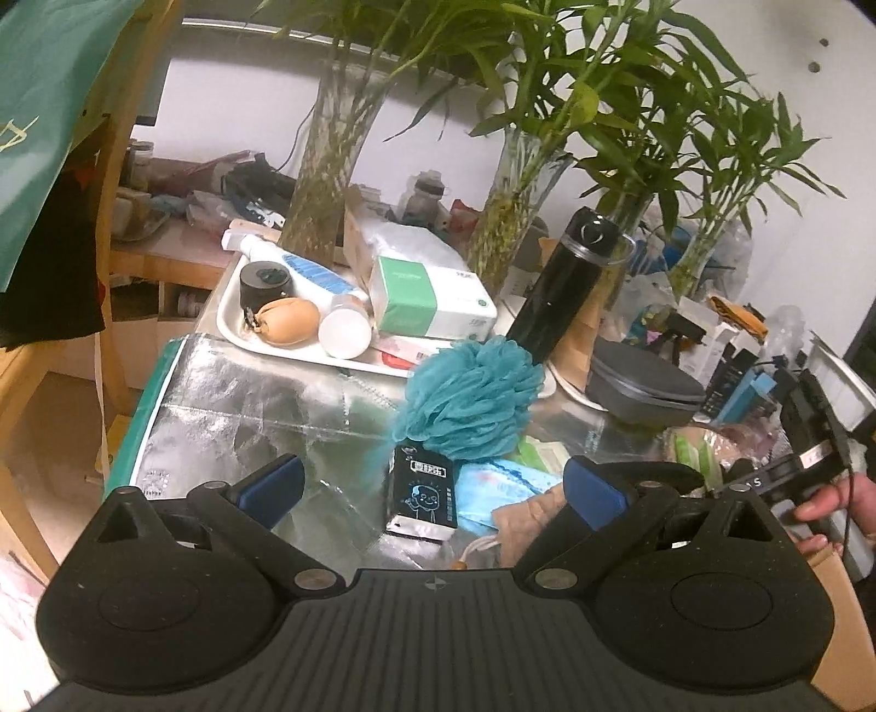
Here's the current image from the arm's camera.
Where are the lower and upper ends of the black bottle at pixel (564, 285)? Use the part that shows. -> (519, 352) and (607, 218)
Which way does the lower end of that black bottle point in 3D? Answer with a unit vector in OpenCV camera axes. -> x=-0.42, y=0.75, z=0.51
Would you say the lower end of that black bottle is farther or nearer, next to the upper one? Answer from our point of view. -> Farther
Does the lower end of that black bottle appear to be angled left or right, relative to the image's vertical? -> Left
